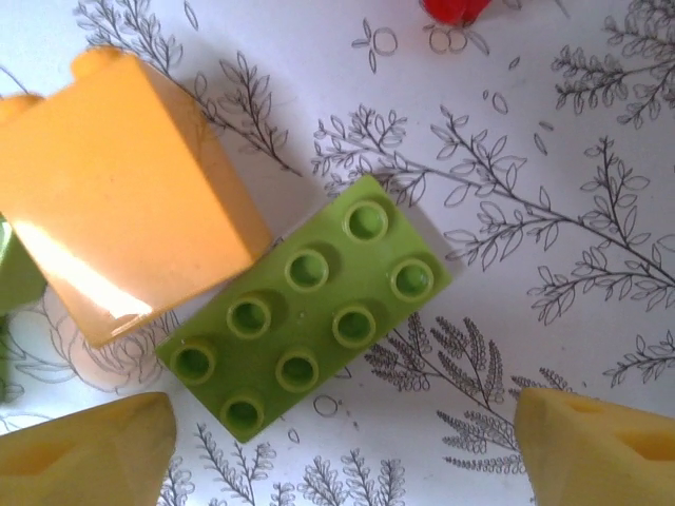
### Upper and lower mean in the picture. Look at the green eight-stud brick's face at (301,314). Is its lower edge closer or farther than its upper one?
farther

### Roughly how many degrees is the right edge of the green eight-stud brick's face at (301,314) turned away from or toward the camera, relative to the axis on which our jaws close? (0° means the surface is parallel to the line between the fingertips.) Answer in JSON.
{"direction": "away", "degrees": 3}

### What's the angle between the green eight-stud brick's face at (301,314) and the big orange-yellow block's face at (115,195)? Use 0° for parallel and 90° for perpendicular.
3 degrees

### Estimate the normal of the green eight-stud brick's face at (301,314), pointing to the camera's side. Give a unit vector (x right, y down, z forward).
x=0.04, y=0.11, z=-0.99

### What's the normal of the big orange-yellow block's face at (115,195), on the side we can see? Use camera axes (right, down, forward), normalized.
x=0.06, y=0.16, z=-0.98

